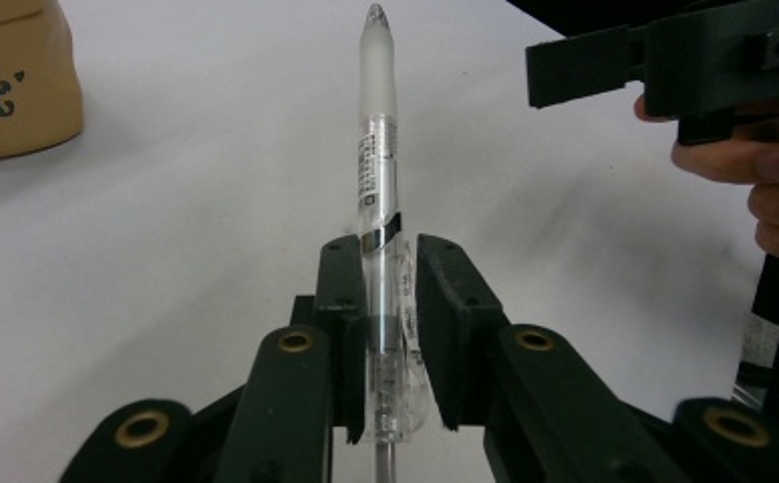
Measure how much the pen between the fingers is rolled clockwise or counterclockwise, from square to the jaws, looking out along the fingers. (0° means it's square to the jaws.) 1° CCW
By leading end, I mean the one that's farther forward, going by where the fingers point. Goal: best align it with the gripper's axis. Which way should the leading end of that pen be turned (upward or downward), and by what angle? turn it 50° down
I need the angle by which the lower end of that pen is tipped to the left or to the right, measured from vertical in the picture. 2° right
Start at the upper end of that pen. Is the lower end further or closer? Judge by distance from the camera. closer
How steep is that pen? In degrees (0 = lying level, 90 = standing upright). 15°
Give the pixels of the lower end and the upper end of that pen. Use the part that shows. (389, 482) and (371, 5)
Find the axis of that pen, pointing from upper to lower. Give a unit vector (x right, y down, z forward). x=0.04, y=0.93, z=-0.36
